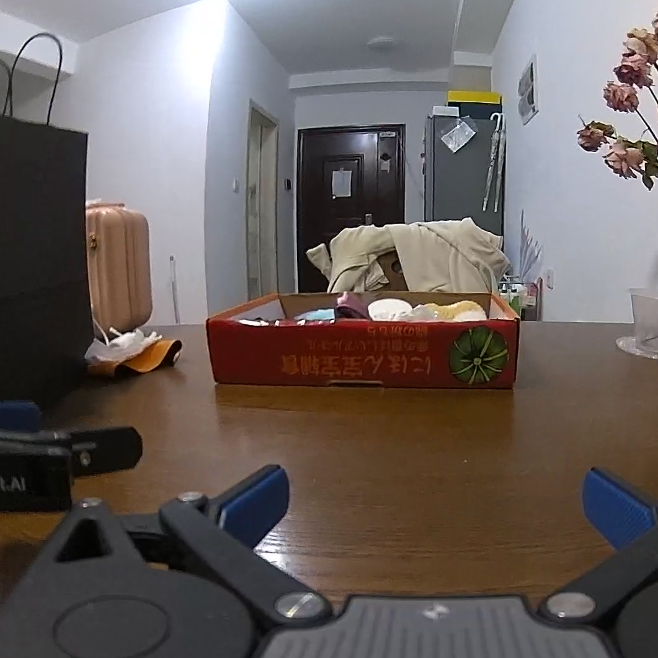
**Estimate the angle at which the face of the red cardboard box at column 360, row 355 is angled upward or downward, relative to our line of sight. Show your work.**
Normal (right, down, forward): x=-0.24, y=0.22, z=-0.94
Result: Downward by 16 degrees.

